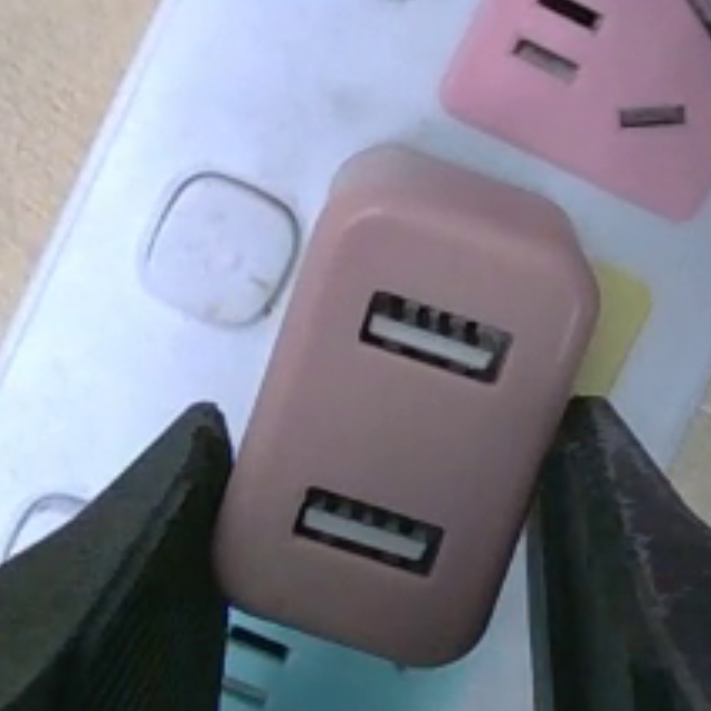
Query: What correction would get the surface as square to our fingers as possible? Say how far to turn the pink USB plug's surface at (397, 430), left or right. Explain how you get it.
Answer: Normal (right, down, forward): (-0.04, 0.22, -0.97)
Fingers: (0.05, -0.82, 0.57)
Result: turn it 3° left
